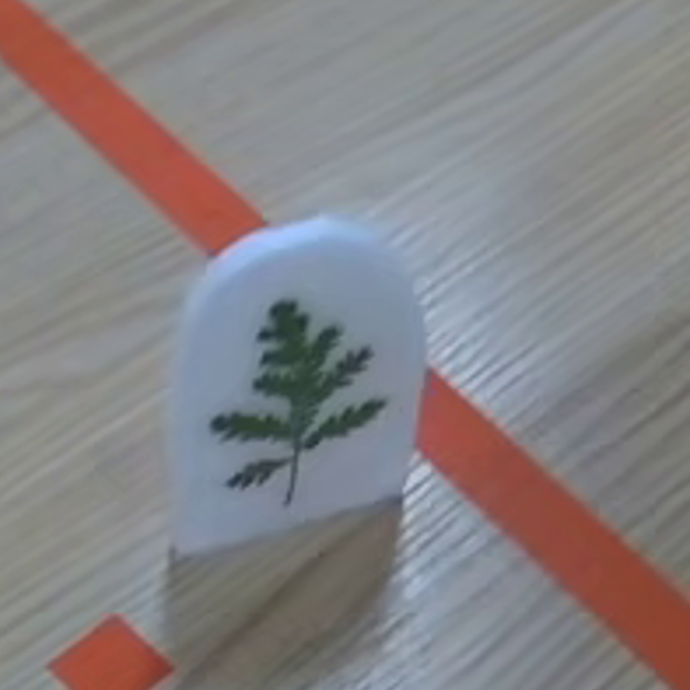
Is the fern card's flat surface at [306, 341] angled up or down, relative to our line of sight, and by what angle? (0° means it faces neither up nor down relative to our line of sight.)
48 degrees down
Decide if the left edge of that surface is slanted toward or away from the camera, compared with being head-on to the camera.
Toward
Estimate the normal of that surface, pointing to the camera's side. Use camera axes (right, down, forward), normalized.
(0.33, 0.71, -0.62)
